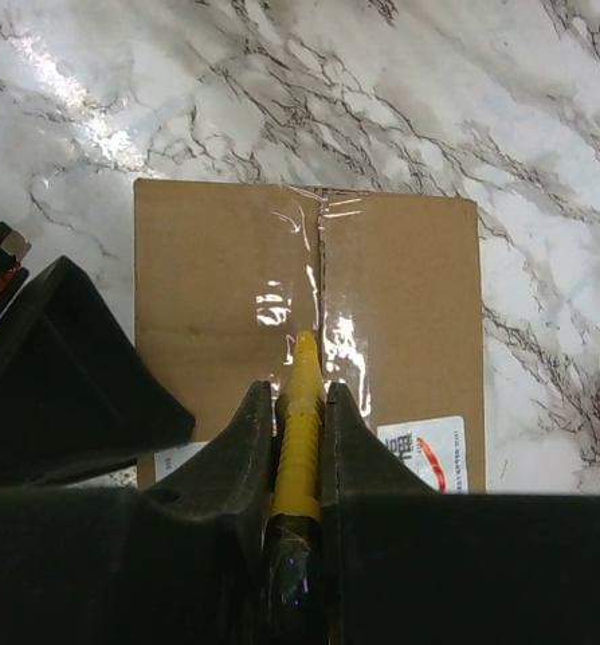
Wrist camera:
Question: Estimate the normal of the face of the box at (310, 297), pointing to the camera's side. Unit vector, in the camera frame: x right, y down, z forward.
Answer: x=0.20, y=0.00, z=-0.98

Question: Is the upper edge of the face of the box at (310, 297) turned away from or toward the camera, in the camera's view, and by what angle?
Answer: 3° away

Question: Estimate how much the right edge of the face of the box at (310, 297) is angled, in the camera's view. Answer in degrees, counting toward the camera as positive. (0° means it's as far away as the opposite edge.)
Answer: -13

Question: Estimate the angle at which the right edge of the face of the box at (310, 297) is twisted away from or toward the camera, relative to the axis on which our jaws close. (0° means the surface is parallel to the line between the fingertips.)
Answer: 15° away

